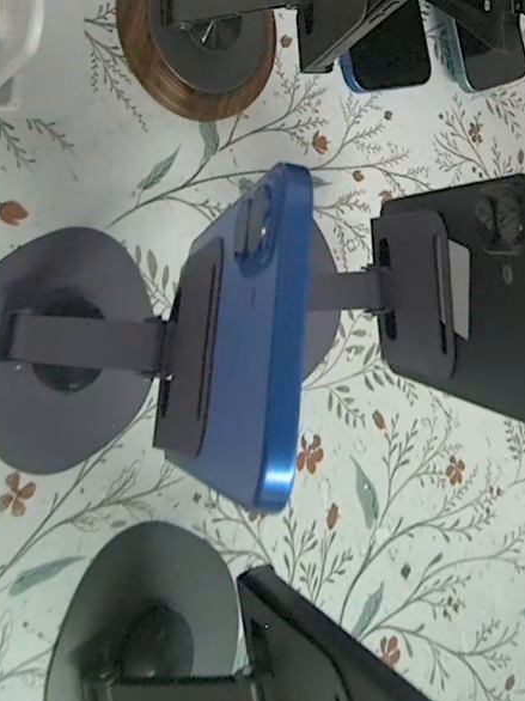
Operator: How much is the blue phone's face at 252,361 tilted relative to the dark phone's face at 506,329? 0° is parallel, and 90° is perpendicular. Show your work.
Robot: Normal (right, down, forward): x=-0.96, y=-0.10, z=-0.28
Other normal: x=-0.97, y=0.03, z=-0.23
Result: 8°
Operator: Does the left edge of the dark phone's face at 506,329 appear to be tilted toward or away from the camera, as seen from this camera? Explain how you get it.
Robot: Normal (right, down, forward): x=-0.97, y=0.03, z=-0.23
Result: away from the camera
